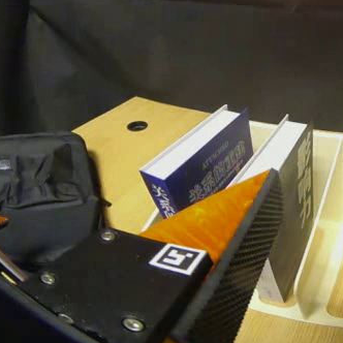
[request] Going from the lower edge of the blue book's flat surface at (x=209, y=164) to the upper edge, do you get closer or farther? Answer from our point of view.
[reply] closer
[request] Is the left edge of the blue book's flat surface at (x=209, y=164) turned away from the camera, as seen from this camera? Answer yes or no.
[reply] no
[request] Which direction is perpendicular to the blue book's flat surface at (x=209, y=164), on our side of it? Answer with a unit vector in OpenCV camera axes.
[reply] (0.76, 0.22, -0.61)
